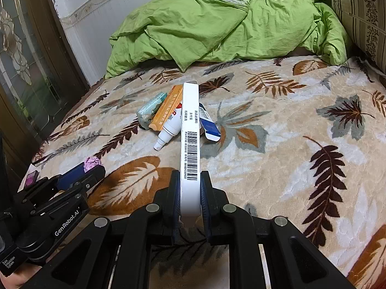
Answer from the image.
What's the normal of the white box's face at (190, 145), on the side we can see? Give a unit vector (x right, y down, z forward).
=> x=0.12, y=-0.39, z=-0.91
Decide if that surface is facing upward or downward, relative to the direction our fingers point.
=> Up.
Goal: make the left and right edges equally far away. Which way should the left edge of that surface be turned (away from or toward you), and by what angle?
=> Turn it 7 degrees away from me.
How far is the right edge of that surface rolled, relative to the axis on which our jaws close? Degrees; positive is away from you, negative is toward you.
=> 5
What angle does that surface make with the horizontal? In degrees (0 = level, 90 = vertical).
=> 30 degrees.
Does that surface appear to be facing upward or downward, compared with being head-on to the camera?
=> Up.
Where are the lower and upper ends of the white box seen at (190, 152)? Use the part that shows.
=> (189, 222) and (191, 82)
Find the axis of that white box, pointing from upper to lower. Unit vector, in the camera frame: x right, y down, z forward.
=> x=0.00, y=0.92, z=-0.39
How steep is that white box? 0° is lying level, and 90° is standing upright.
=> 22 degrees.
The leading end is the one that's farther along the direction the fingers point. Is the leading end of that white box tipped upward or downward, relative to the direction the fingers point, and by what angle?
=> 48 degrees up.
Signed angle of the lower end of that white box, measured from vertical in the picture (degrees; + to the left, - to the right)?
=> 1
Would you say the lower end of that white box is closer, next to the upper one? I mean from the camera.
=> Yes.
